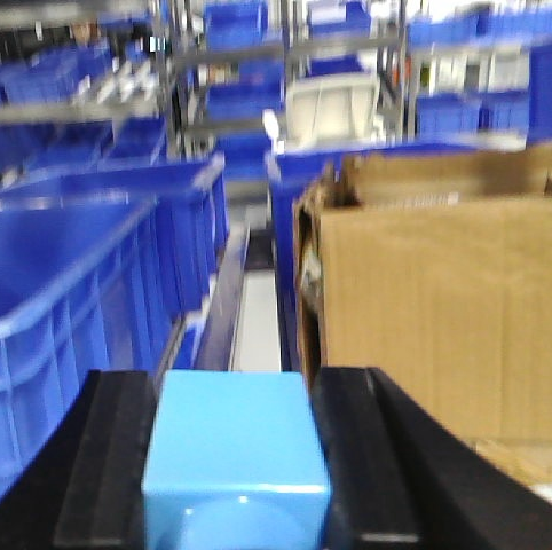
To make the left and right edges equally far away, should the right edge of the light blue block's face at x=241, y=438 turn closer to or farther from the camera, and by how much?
turn it 5° closer to the camera
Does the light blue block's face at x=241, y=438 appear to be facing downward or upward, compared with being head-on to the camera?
up
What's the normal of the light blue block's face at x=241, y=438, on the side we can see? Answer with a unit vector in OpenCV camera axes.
[0.08, -0.92, -0.39]
